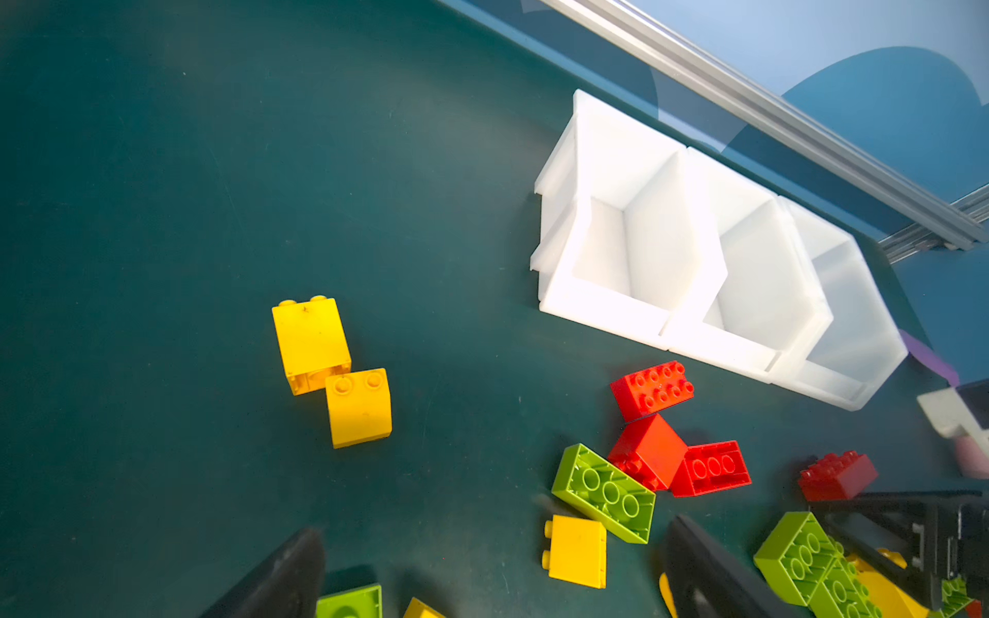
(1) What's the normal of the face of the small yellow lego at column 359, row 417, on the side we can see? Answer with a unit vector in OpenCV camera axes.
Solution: [0.45, 0.28, -0.85]
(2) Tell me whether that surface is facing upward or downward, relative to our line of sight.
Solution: downward
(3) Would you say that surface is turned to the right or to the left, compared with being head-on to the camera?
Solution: to the right
